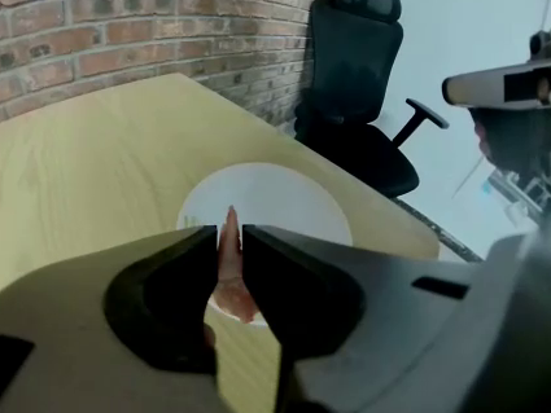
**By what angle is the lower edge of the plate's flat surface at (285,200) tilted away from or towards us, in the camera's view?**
32 degrees towards

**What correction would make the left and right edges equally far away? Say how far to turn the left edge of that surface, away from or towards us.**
turn it 13 degrees away from us

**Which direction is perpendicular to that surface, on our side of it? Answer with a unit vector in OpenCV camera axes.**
[0.16, -0.48, -0.86]

